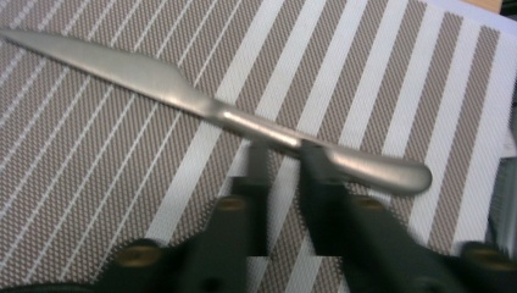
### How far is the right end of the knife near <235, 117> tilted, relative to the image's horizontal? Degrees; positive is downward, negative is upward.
22

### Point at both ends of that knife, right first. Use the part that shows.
<425, 195> and <3, 21>

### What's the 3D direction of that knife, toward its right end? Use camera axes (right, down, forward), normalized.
[0.92, 0.38, -0.04]

